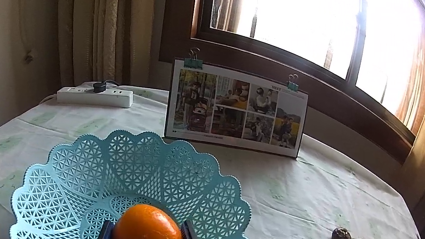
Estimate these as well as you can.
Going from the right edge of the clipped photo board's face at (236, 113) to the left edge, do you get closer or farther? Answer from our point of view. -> closer
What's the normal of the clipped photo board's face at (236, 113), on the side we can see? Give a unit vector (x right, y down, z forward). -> (0.26, 0.11, -0.96)
